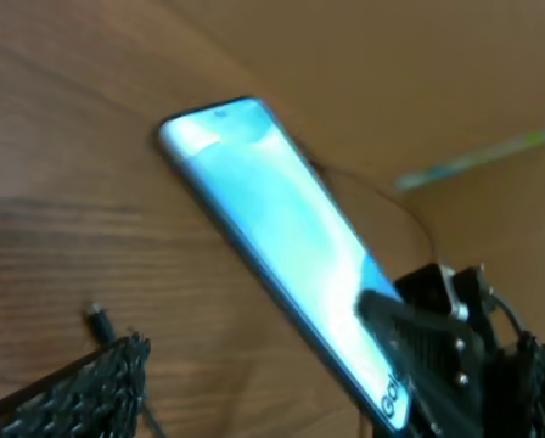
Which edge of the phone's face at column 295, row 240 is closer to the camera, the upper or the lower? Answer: lower
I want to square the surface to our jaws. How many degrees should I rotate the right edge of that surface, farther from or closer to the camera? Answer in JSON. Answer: {"turn": "closer", "degrees": 47}
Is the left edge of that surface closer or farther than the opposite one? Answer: closer
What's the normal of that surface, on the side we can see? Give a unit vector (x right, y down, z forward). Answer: x=0.65, y=-0.44, z=-0.62
